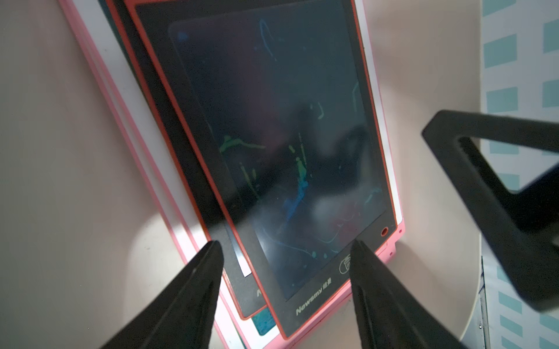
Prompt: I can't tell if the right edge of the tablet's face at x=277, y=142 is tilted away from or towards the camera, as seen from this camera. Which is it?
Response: Away

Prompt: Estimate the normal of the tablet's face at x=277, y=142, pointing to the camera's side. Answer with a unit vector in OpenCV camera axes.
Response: (0.46, 0.06, -0.88)

